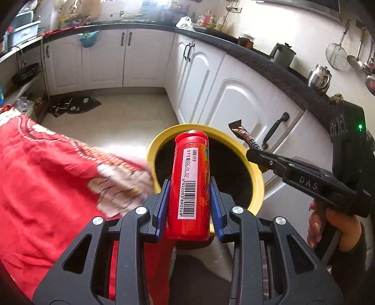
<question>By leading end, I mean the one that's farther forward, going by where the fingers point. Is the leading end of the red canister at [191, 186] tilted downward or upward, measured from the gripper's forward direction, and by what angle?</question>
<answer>upward by 40°</answer>
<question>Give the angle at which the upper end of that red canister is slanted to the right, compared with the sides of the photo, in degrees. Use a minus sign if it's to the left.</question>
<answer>5</answer>
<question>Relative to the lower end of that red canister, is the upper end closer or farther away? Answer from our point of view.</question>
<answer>farther away</answer>
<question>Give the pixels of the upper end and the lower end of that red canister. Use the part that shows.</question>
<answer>[196, 130] and [186, 241]</answer>
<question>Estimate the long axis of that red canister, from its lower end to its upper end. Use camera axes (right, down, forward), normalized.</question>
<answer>[0.10, -0.83, 0.55]</answer>
